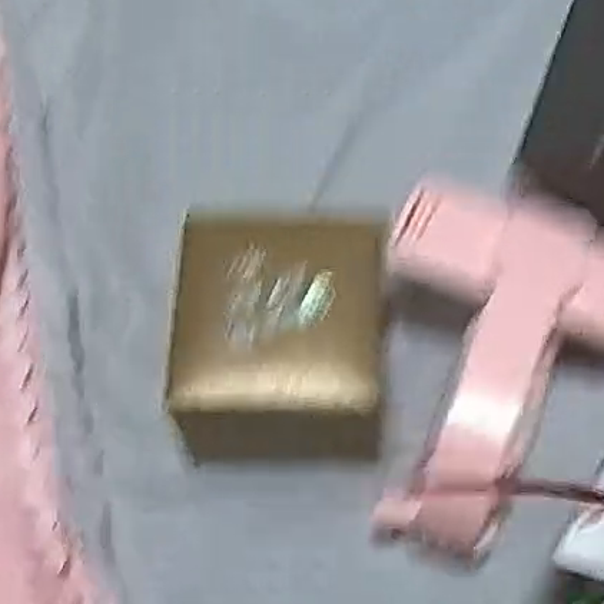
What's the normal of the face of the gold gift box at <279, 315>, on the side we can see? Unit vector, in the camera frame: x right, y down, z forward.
[-0.09, -0.45, -0.89]
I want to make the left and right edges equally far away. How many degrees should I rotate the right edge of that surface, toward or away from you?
turn it 7° away from me
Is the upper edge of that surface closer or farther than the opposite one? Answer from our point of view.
farther
